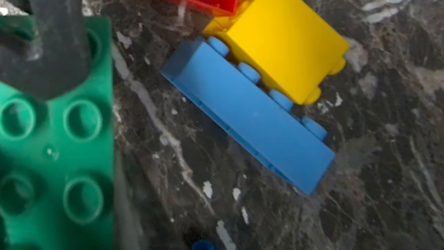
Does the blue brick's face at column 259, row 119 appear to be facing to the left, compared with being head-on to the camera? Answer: no
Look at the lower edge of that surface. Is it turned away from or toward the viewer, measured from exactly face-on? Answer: away
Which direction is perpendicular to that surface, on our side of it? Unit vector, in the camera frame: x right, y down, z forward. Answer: x=0.35, y=0.19, z=-0.92
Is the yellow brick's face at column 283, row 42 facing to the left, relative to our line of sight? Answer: no
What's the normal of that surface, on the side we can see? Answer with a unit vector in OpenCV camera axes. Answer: x=0.35, y=0.20, z=-0.92
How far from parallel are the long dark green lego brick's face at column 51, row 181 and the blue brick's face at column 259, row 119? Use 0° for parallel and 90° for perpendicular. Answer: 7°
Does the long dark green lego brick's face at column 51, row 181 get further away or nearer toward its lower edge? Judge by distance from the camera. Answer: further away
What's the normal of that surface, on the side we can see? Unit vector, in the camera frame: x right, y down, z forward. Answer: x=0.42, y=0.09, z=-0.90
